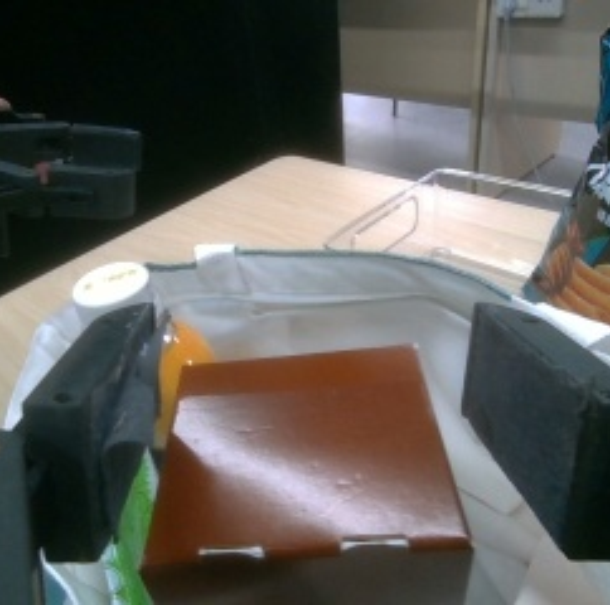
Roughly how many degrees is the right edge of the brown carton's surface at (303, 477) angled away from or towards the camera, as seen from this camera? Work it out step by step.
Normal (right, down, forward): x=-0.09, y=-0.80, z=-0.59
Result: towards the camera by 6 degrees

